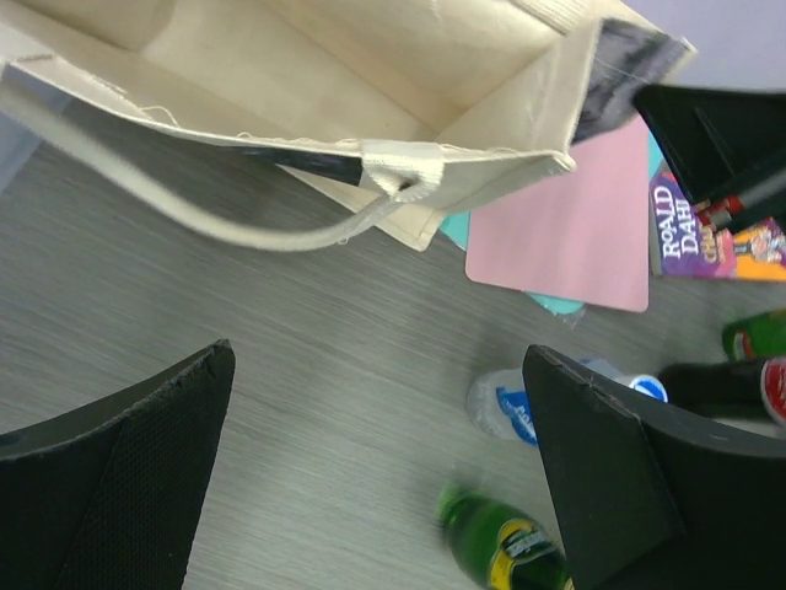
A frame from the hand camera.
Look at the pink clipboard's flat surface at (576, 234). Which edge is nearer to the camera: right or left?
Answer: left
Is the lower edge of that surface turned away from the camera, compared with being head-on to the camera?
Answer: no
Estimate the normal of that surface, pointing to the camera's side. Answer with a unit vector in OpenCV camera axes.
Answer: (0.20, -0.22, -0.96)
